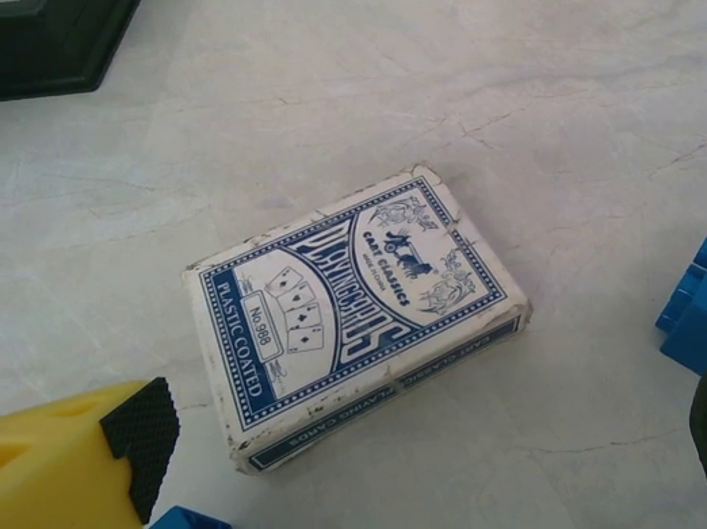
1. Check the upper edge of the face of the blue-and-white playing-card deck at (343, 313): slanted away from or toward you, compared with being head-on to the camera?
away
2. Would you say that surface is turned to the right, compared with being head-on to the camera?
no
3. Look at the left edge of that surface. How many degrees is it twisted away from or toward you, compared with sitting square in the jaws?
3 deg away
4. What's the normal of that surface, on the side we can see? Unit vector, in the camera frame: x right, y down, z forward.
[-0.18, -0.53, -0.83]
